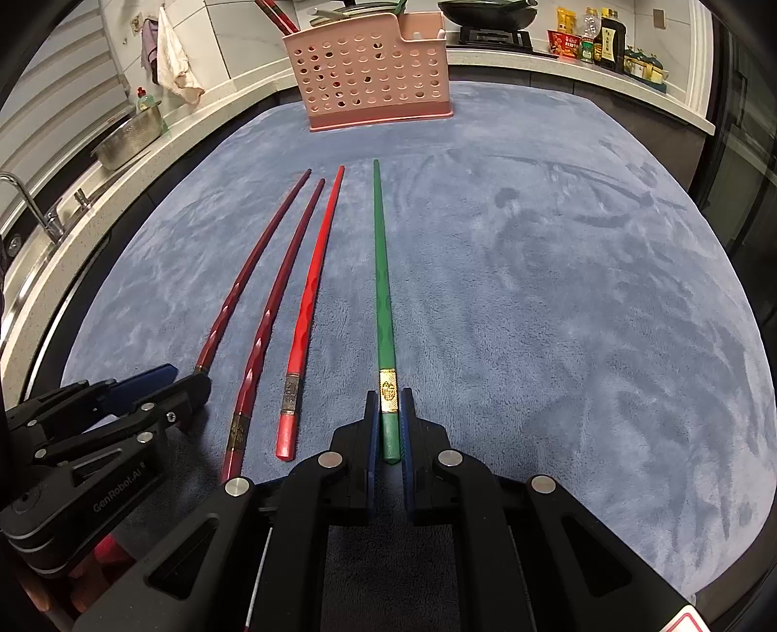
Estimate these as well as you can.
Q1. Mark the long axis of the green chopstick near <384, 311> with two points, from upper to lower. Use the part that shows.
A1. <376, 159> and <393, 464>

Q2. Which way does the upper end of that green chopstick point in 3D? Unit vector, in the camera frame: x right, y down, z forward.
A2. (-0.05, -0.81, 0.59)

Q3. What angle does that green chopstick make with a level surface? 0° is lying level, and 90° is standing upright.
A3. 1 degree

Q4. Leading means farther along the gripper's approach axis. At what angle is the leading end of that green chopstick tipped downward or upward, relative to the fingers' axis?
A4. 41 degrees up

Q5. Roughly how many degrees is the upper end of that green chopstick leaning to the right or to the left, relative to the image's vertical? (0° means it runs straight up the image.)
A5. 3 degrees left

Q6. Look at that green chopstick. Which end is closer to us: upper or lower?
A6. Lower

